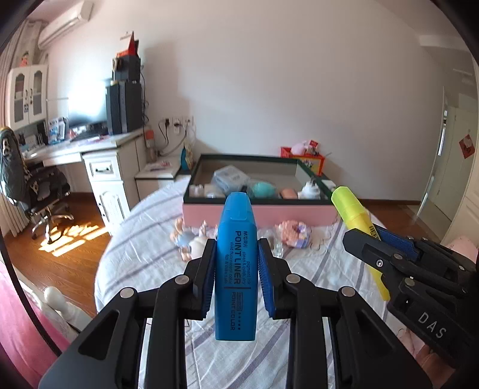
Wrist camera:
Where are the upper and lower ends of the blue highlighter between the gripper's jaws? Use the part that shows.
(237, 192) and (236, 340)
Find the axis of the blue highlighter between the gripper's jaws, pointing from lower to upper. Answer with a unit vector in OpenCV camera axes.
(0.00, -0.85, 0.53)
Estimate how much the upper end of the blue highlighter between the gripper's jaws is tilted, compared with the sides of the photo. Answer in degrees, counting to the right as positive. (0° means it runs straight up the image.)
0
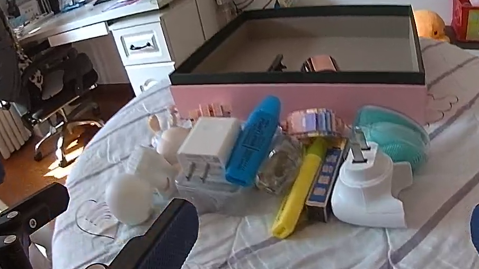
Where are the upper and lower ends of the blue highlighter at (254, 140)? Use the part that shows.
(275, 96) and (235, 185)
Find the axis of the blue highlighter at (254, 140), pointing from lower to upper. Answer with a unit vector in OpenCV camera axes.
(0.34, -0.66, 0.67)
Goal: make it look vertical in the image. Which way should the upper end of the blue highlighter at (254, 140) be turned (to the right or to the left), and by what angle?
Turn it 24° left
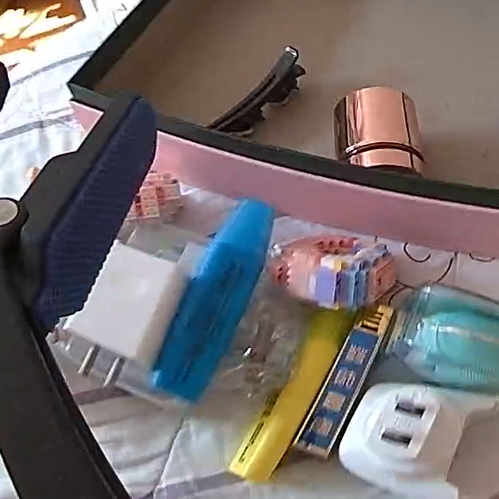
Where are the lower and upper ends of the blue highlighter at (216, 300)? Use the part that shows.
(171, 395) and (261, 201)
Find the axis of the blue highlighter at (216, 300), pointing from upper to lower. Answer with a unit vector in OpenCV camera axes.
(-0.38, 0.87, -0.33)
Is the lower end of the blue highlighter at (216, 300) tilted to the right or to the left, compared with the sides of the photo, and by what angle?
25° left
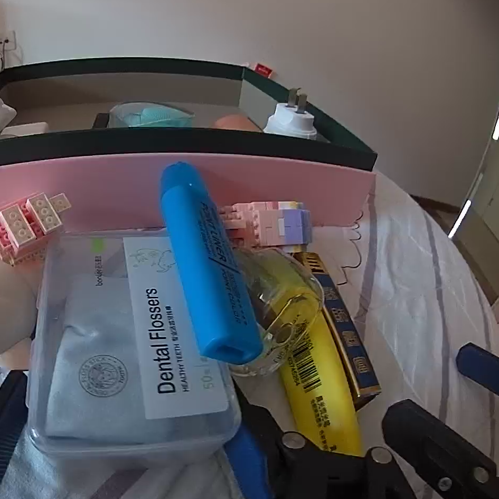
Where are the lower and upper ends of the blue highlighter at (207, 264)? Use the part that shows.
(235, 366) and (172, 164)
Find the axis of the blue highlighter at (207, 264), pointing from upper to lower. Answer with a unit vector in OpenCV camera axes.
(0.31, 0.70, -0.64)
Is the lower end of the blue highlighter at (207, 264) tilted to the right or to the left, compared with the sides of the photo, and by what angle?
17° right
